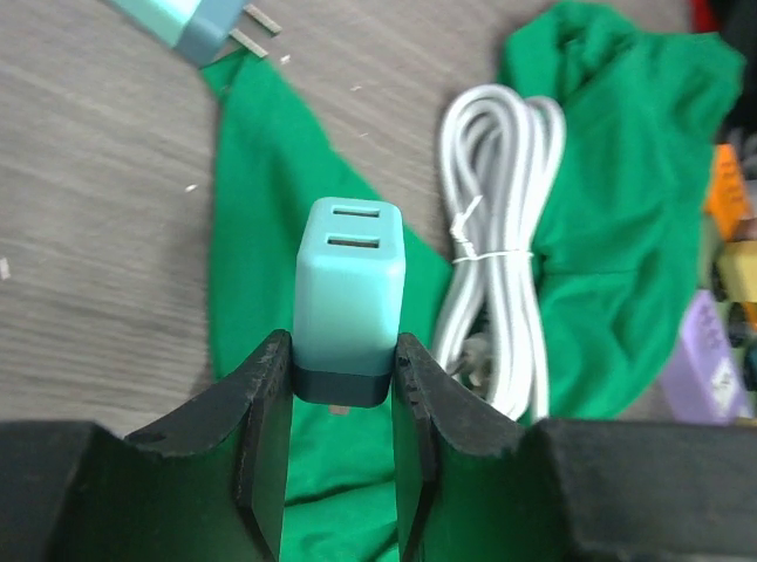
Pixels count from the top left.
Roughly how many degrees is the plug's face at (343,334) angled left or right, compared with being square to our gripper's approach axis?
3 degrees left

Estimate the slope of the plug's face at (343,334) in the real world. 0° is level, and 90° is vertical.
46 degrees

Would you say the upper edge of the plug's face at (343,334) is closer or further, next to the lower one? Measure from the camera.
closer

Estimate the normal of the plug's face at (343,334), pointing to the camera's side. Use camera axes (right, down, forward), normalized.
x=0.01, y=0.51, z=-0.86

